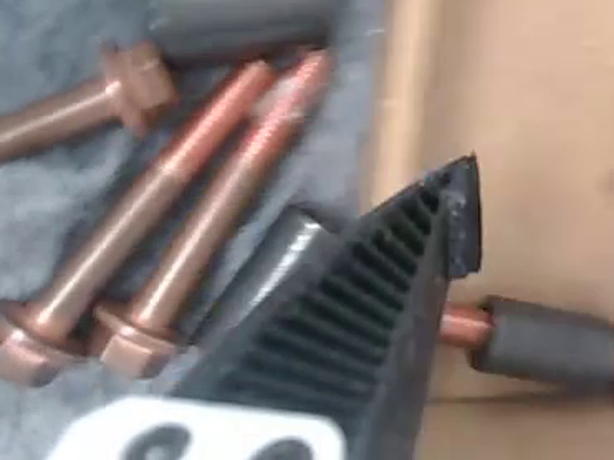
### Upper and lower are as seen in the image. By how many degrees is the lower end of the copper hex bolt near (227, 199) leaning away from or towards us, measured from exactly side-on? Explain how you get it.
Ends: lower (114, 371); upper (325, 52)
Axis, upper to lower (right, down, forward): (-0.50, 0.87, 0.00)
Result: 1 degree away from us

